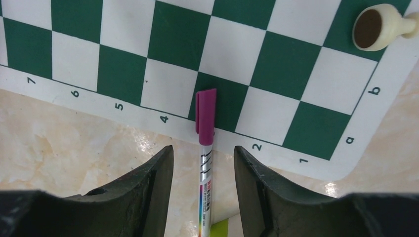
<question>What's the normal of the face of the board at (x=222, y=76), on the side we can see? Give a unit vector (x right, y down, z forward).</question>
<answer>[-0.12, 0.32, -0.94]</answer>
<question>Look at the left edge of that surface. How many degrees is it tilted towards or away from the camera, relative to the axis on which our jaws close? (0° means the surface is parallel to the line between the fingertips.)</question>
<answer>7 degrees away from the camera</answer>
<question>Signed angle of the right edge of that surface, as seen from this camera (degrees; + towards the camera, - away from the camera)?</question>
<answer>4</answer>
